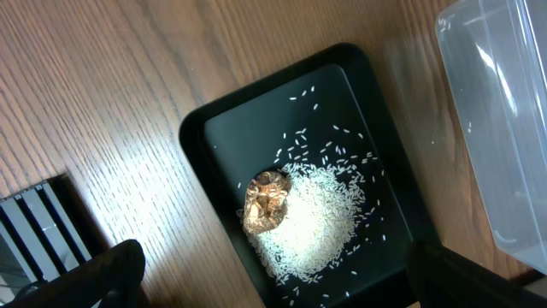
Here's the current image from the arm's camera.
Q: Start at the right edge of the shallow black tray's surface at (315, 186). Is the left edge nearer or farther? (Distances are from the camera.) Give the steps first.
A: Normal (right, down, forward): (0.11, 0.10, -0.99)
Result: Nearer
